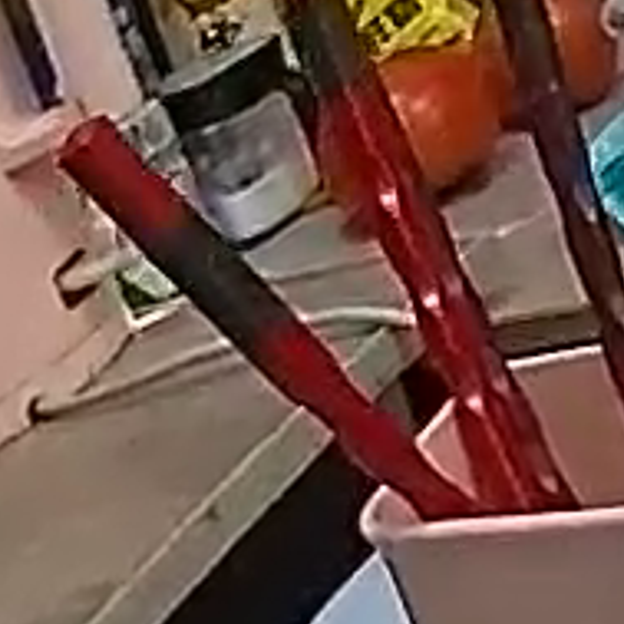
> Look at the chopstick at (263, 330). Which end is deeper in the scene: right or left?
The right end.
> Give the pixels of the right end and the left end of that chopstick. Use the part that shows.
(470, 532) and (63, 125)
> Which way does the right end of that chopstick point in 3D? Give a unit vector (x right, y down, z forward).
[0.66, 0.64, 0.39]
